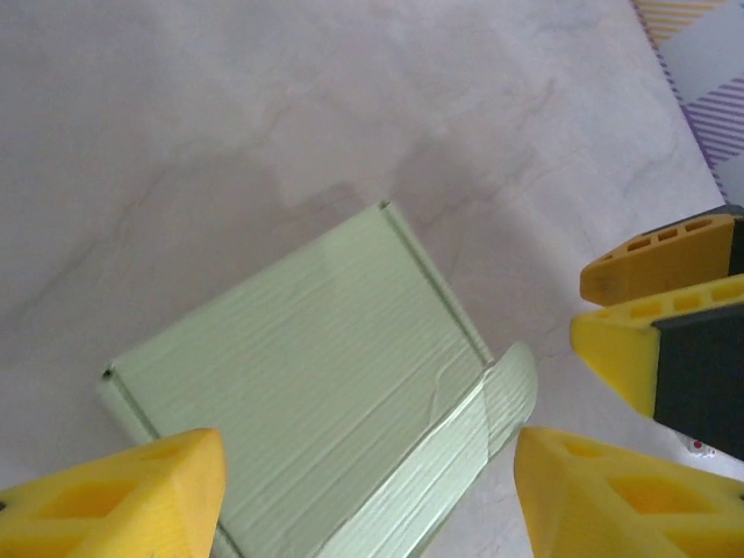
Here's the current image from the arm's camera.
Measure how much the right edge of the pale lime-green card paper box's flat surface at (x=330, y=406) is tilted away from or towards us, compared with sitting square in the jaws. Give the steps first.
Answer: Normal (right, down, forward): x=0.49, y=-0.27, z=-0.83
Line between the fingertips: x=1.00, y=-0.01, z=0.01
Result: 29 degrees away
